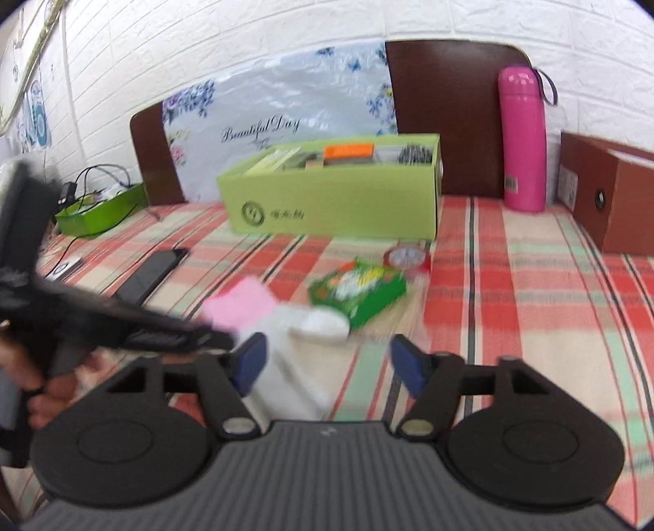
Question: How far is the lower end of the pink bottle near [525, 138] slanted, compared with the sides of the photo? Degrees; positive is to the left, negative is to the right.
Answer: -2

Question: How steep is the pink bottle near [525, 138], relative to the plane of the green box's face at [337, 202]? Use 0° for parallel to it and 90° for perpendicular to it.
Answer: 9 degrees.

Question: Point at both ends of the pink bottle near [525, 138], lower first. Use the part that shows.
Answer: [524, 211] and [519, 66]

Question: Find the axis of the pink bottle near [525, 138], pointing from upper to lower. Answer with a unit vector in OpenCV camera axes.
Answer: x=0.14, y=0.88, z=0.44

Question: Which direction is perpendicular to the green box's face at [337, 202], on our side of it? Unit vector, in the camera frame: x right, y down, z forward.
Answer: x=-0.36, y=0.59, z=-0.73

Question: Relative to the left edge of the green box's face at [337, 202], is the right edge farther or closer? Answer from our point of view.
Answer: Closer.

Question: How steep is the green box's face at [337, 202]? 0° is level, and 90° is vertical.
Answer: 89 degrees.

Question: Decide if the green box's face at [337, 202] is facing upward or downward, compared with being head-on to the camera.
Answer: Downward.

